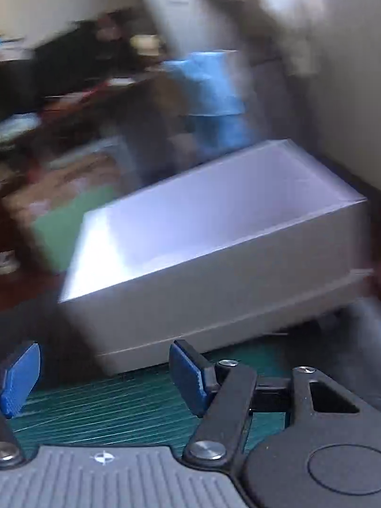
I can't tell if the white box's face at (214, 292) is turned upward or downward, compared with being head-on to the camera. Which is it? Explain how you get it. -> Normal (right, down, forward): [0.09, 0.51, -0.86]
Result: Down
